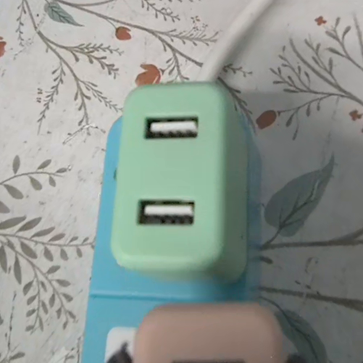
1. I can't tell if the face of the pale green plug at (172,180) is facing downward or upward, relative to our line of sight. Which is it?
Up.
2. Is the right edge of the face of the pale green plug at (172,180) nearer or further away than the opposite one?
Nearer.
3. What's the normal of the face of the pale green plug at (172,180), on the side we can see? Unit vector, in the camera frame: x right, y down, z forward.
x=-0.24, y=-0.21, z=-0.95
